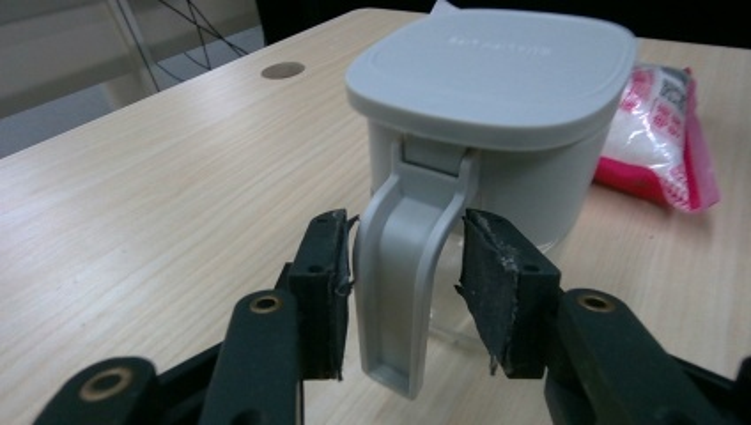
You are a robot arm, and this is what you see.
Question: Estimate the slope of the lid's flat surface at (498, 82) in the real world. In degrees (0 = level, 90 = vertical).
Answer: 2 degrees

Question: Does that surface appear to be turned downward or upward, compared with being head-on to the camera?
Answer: up

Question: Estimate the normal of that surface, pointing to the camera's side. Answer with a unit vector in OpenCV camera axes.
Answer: (-0.06, -0.74, -0.67)

